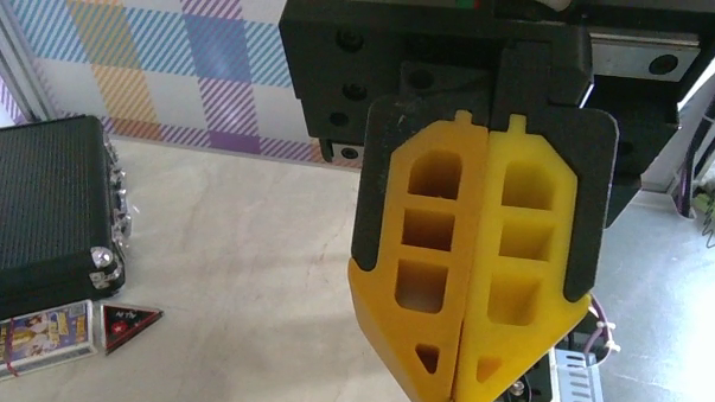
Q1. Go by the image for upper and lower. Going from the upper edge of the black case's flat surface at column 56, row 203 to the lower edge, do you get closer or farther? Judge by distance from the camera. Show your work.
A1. Normal (right, down, forward): x=0.03, y=-0.79, z=-0.61
Result: Closer.

